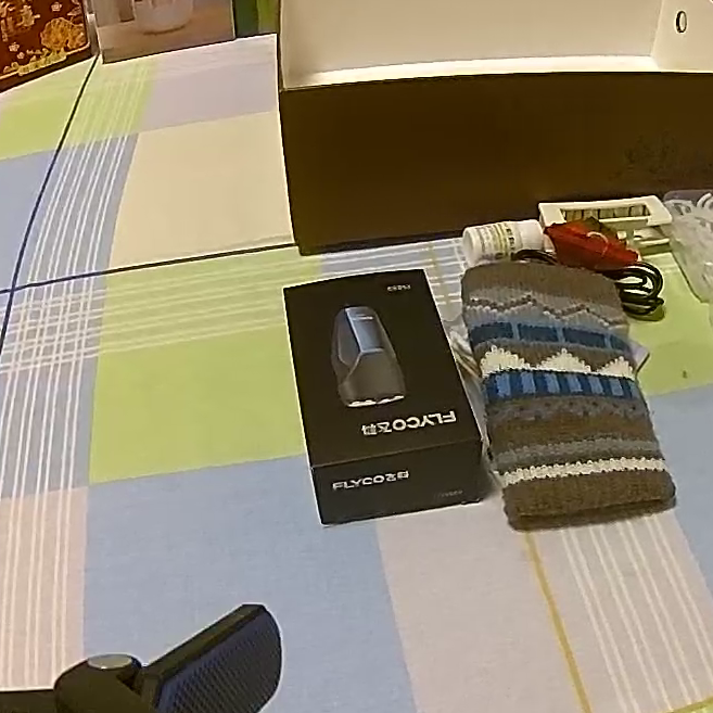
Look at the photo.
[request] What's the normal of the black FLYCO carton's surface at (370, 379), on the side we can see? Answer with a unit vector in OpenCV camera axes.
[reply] [-0.05, -0.70, -0.71]
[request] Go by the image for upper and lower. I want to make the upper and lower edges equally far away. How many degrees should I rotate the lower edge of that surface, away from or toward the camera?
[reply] Turn it away from the camera by 43°.
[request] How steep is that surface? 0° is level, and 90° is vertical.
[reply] 2°.
